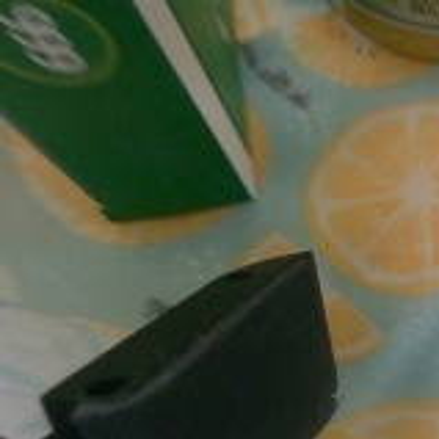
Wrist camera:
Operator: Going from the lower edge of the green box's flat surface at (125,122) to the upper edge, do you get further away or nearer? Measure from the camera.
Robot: nearer
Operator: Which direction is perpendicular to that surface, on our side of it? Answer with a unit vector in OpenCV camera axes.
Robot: x=0.00, y=0.80, z=-0.60
